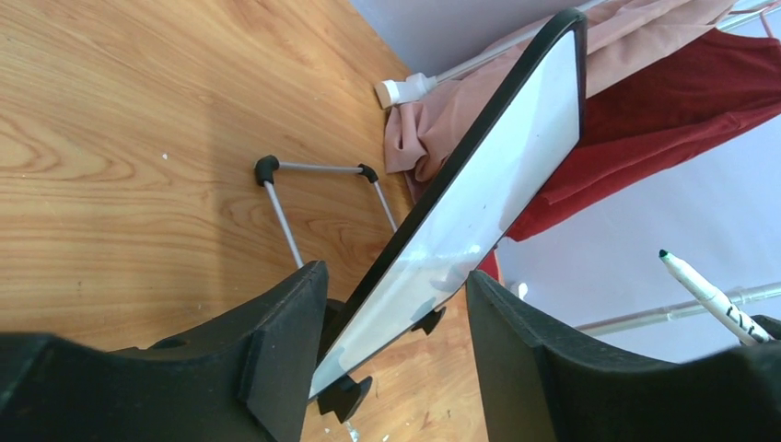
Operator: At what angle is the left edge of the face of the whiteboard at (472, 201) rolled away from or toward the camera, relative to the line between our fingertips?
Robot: 47 deg toward
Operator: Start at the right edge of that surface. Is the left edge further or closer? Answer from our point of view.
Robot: closer
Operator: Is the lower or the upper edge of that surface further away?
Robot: lower
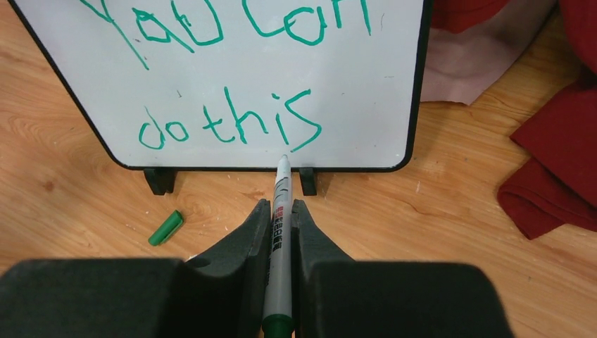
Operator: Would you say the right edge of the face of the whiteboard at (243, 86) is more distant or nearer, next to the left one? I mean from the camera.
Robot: nearer
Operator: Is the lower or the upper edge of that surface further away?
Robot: lower
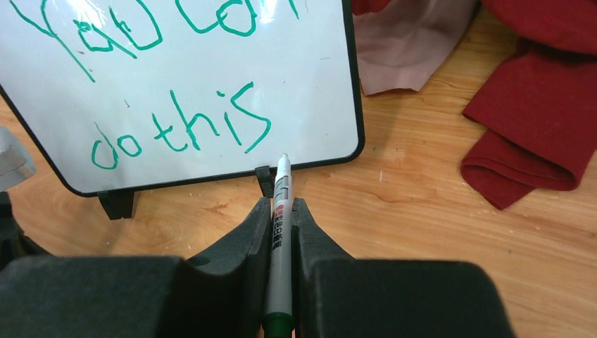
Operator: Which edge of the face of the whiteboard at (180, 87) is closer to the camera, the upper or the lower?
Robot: upper
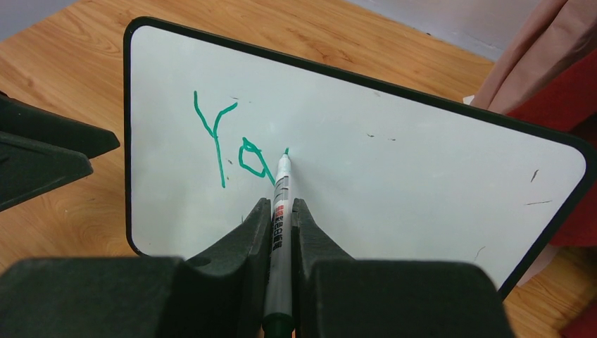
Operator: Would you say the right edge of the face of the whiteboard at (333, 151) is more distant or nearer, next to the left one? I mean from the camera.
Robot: nearer
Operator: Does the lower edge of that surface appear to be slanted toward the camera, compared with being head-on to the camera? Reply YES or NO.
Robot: NO
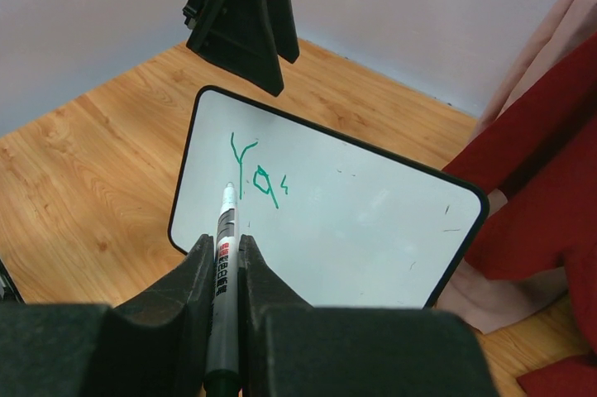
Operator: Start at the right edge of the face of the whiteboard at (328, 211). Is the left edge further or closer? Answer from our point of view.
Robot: further
